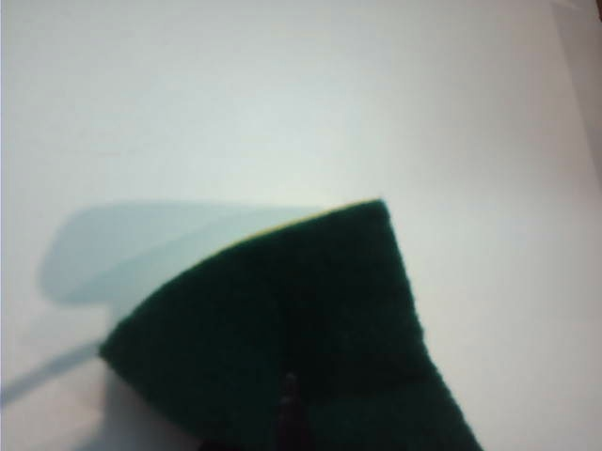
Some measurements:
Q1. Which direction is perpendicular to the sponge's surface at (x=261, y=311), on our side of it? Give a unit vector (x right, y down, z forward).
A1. (0.17, -0.06, -0.98)

